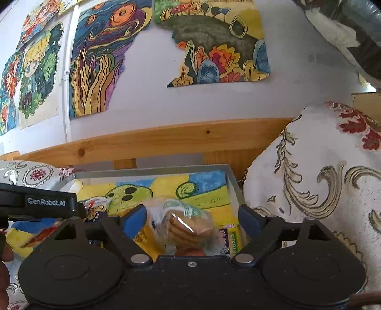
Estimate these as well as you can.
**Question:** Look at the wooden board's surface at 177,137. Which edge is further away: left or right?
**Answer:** The left edge.

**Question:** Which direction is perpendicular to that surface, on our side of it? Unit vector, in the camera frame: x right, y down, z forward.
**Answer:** x=-0.09, y=0.19, z=-0.98

